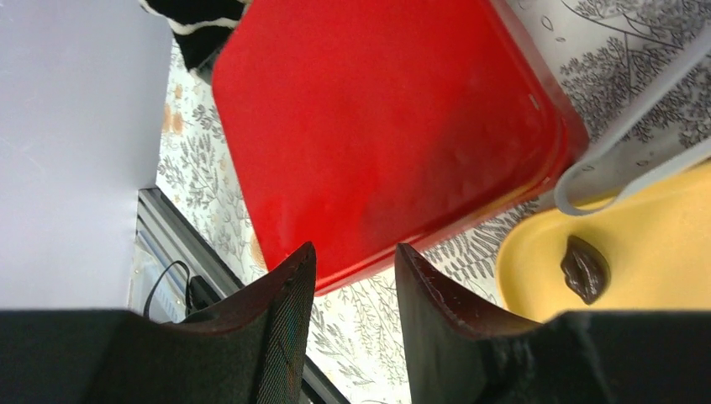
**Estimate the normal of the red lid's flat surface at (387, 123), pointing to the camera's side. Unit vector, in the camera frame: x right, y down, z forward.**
(-0.66, 0.01, -0.75)

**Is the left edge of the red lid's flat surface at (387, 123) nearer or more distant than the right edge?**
More distant.

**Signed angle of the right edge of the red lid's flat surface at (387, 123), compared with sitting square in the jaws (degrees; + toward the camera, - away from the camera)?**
40

